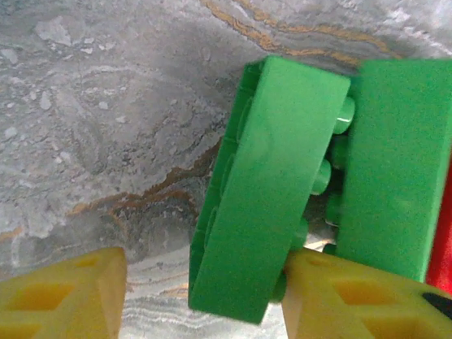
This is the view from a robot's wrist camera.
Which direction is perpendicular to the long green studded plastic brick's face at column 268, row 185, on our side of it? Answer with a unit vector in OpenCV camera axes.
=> [0.06, 0.23, -0.97]
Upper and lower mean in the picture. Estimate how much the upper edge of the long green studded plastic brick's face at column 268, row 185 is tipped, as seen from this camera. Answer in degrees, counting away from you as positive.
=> -16
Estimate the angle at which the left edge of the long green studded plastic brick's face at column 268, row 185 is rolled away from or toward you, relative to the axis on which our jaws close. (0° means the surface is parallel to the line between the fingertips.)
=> away by 1 deg
